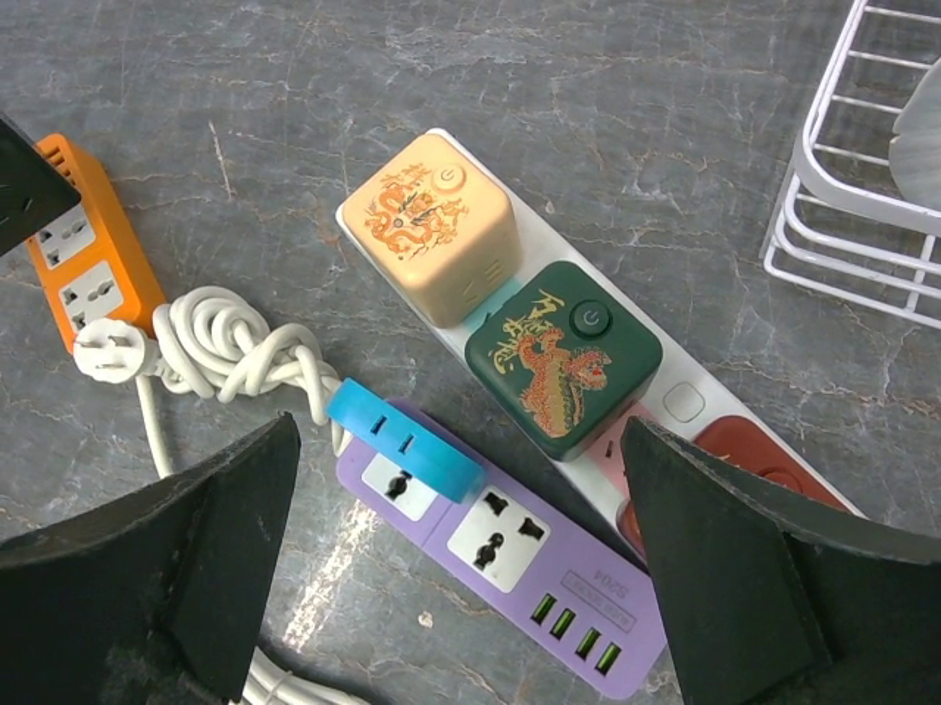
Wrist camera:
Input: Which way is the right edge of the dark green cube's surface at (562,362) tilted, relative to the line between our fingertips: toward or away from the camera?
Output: toward
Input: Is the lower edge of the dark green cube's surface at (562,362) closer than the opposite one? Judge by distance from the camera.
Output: yes
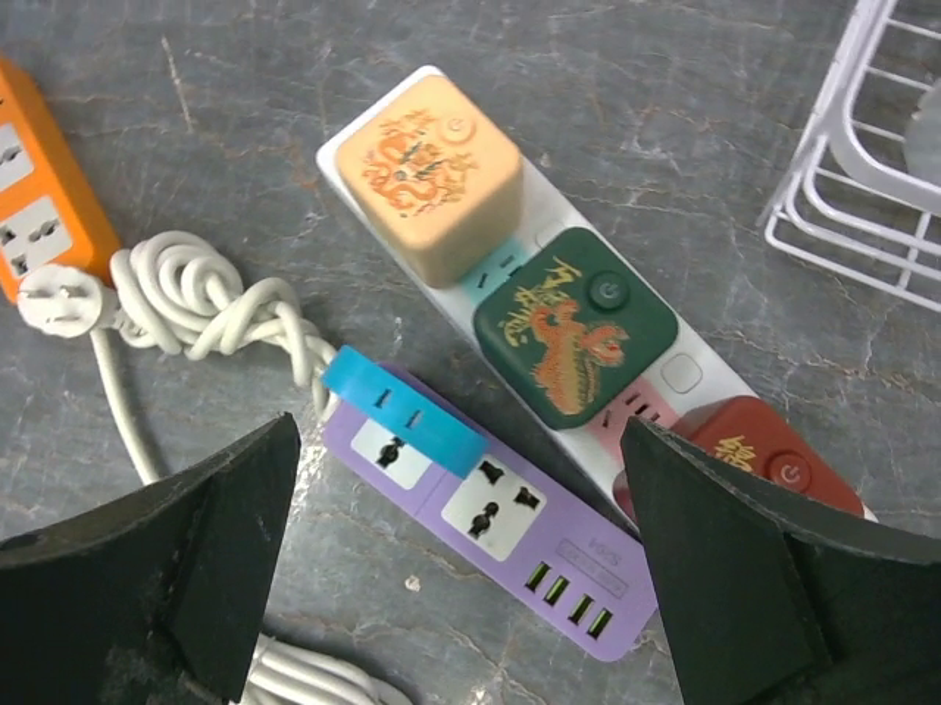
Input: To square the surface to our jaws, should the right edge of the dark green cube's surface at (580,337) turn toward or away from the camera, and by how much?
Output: turn it 6 deg away from the camera
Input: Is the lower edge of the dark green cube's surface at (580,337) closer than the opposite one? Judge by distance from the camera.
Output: yes
